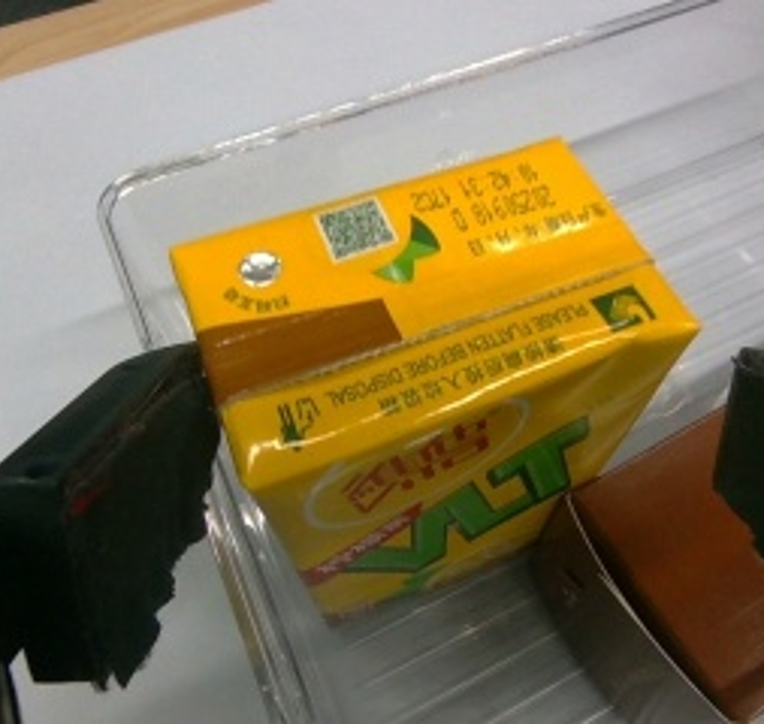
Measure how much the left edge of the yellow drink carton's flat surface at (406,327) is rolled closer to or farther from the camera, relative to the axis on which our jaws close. 0 deg
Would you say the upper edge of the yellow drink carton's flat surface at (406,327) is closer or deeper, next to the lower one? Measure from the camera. deeper
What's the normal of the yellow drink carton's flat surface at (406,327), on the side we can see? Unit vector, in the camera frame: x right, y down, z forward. (-0.03, -0.47, -0.88)
